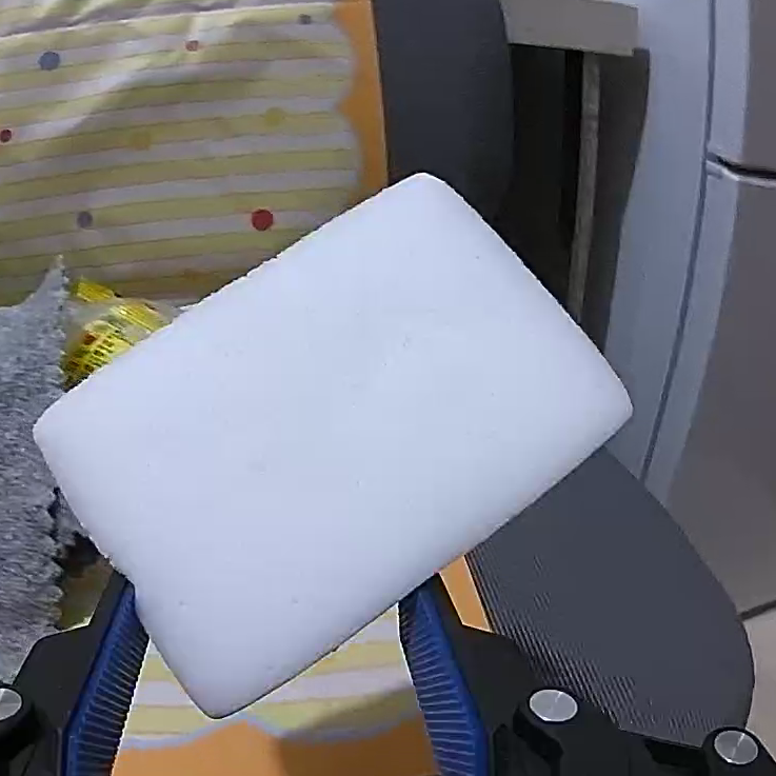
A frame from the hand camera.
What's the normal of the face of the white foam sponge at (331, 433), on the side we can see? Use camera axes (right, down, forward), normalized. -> x=0.09, y=-0.34, z=-0.94
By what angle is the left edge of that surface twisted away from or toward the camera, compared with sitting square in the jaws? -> Away by 4°
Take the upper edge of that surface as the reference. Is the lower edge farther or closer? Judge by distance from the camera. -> Closer
